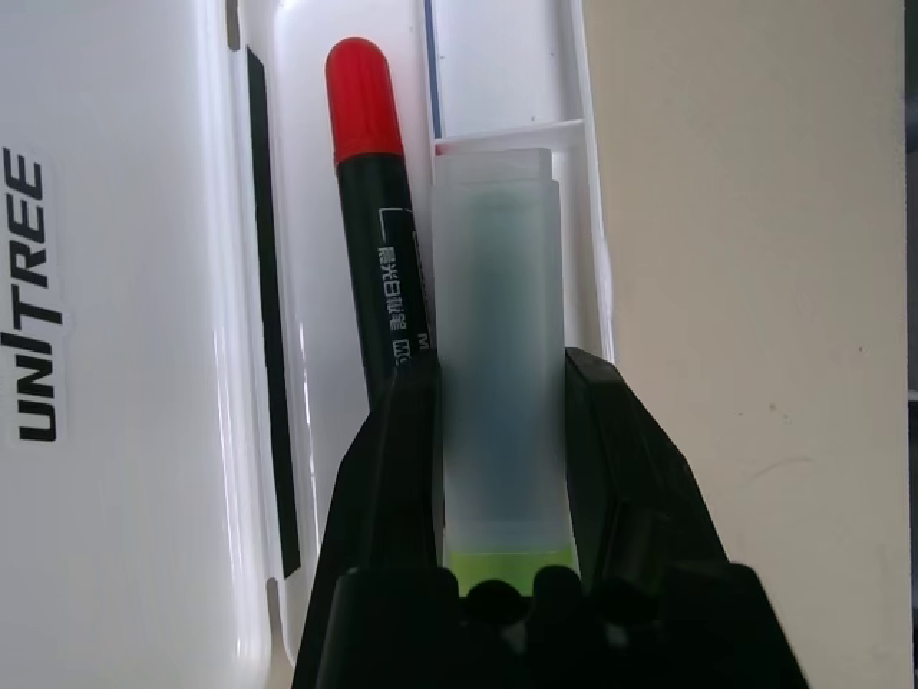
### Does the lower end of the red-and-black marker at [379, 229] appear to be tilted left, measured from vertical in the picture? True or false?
false

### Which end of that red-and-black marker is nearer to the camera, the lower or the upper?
lower

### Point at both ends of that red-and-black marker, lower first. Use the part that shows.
[406, 397] and [349, 38]

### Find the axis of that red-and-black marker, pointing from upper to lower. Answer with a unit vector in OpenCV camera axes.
[0.16, 0.98, -0.09]

